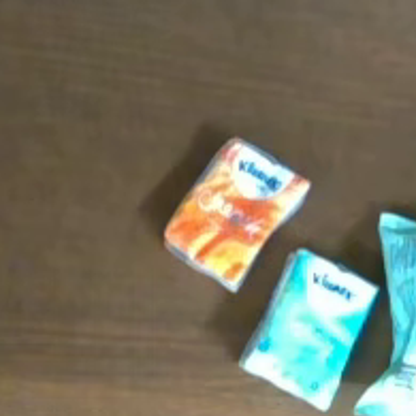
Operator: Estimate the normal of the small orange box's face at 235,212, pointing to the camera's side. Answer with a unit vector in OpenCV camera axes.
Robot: (0.00, -0.30, -0.95)
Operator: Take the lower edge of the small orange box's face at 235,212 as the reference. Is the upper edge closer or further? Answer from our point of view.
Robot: further
